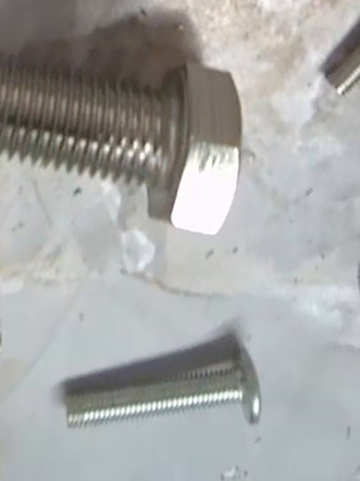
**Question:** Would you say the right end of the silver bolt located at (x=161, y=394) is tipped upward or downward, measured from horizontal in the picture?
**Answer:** up

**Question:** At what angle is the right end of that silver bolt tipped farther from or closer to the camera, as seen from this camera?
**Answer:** farther by 7 degrees

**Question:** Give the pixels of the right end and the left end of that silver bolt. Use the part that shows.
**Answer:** (x=256, y=376) and (x=65, y=413)

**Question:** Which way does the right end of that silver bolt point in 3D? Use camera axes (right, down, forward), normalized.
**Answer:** (0.97, -0.16, 0.17)

